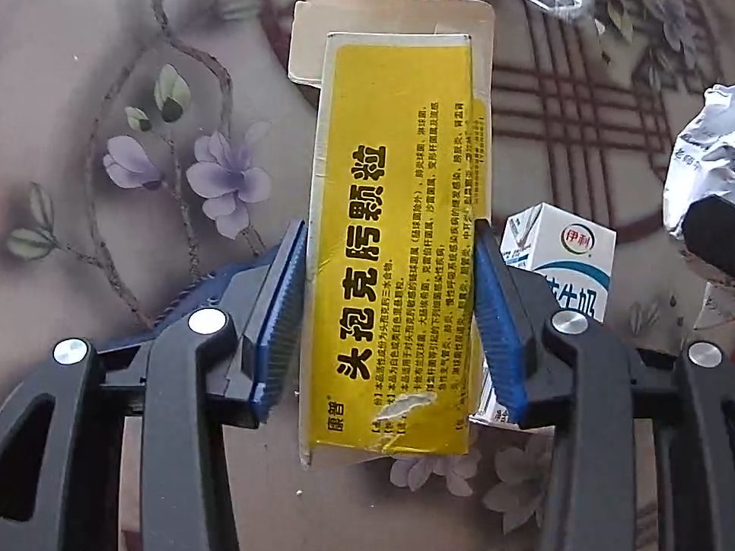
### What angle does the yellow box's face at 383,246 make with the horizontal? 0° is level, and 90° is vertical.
19°

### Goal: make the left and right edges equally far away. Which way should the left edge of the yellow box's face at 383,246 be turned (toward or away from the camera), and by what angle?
turn it 3° toward the camera

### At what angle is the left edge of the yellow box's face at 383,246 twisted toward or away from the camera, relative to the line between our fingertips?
3° away from the camera

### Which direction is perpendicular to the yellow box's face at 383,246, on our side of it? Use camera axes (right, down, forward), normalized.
[-0.08, 0.05, -1.00]

